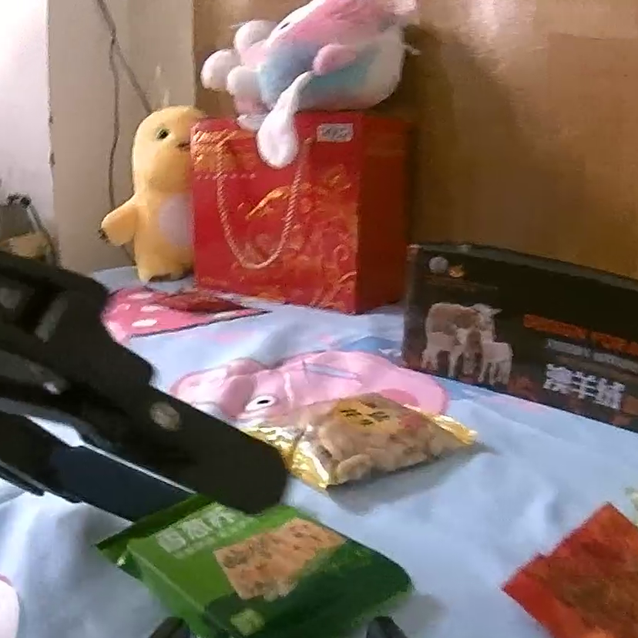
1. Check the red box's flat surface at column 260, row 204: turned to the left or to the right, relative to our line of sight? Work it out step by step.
Normal (right, down, forward): x=-0.51, y=0.22, z=-0.83
Result: left
